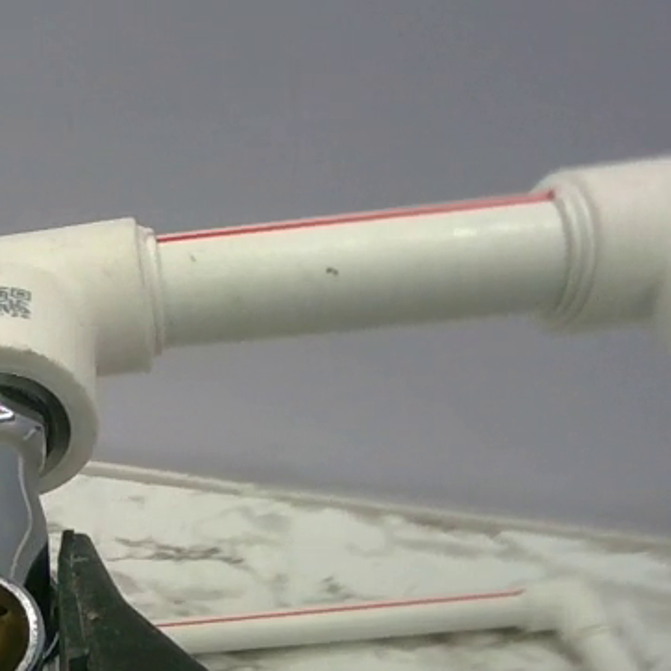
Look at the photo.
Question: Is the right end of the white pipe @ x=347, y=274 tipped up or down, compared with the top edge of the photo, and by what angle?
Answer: 8 deg up

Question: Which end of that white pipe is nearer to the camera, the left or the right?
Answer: left

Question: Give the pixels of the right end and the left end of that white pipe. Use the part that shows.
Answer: x=568, y=243 and x=160, y=300

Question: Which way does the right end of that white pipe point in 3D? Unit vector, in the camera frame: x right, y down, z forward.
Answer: [0.96, -0.11, 0.25]

